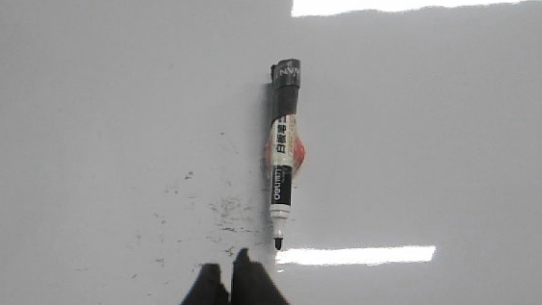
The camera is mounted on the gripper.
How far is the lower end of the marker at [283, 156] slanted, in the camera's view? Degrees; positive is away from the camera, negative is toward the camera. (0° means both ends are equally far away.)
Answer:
-16
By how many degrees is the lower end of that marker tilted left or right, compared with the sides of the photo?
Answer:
3 degrees left
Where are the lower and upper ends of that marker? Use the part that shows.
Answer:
[278, 249] and [287, 59]
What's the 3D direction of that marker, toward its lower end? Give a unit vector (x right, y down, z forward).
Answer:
x=-0.05, y=0.96, z=-0.27
